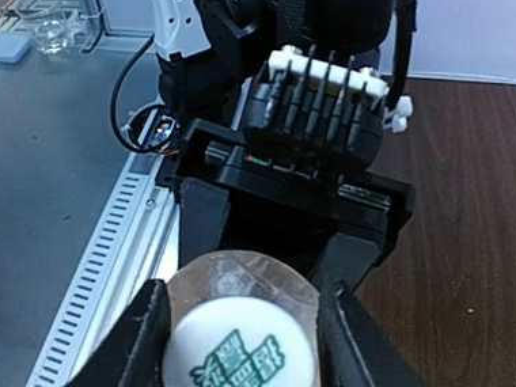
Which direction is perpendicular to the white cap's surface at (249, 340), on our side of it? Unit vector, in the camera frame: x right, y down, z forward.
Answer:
[-0.04, -0.41, -0.91]
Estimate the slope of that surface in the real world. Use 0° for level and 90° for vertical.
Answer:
11 degrees.
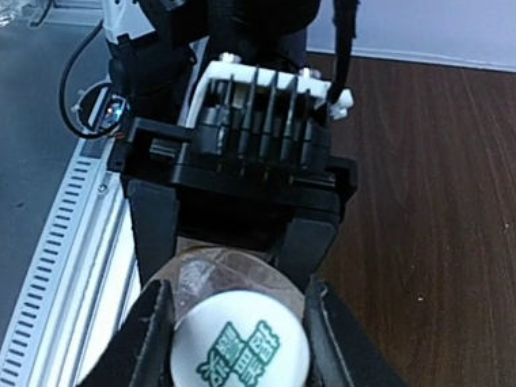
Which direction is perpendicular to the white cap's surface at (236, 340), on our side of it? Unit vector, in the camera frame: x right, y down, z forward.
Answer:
[-0.01, -0.27, -0.96]
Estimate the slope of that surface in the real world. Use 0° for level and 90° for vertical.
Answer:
14 degrees.
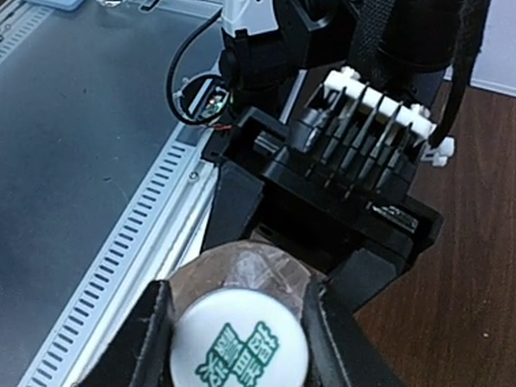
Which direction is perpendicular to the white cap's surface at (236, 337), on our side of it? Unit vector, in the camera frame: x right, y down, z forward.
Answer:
[0.01, -0.17, -0.99]
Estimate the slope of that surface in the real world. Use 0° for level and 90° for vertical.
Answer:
20 degrees.
